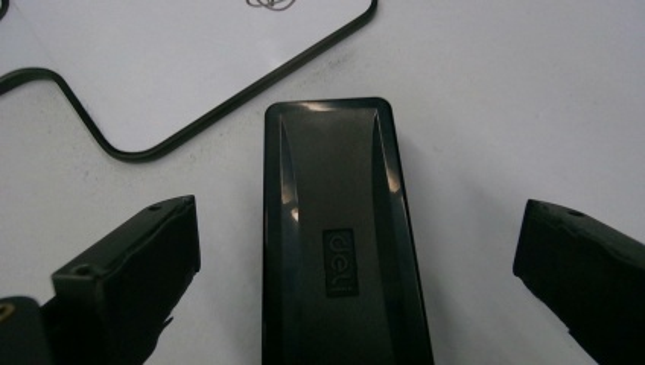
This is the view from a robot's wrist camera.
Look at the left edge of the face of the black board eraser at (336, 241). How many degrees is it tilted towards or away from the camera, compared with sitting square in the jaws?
2 degrees away.

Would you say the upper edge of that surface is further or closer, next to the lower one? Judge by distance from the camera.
Further.

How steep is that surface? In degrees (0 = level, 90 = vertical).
2 degrees.

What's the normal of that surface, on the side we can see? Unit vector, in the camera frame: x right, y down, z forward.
x=-0.03, y=-0.38, z=-0.92

